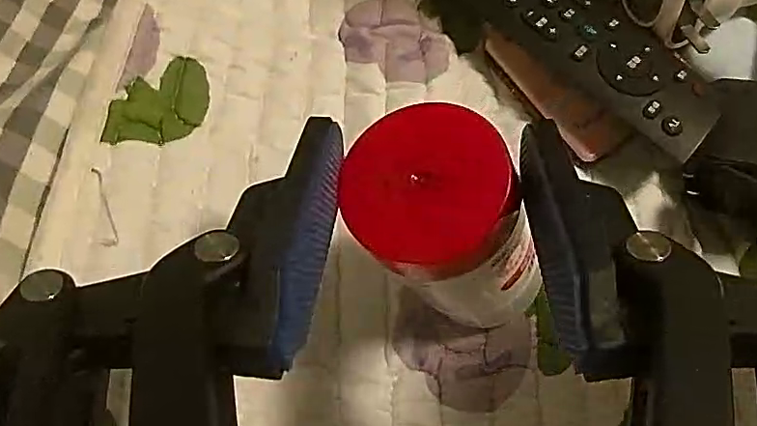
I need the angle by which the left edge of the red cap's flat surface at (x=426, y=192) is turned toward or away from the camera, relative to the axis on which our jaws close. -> 7° away from the camera
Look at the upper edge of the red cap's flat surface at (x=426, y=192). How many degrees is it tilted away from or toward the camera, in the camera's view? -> 16° away from the camera
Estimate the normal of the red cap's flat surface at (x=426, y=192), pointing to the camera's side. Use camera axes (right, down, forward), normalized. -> [-0.18, -0.25, -0.95]
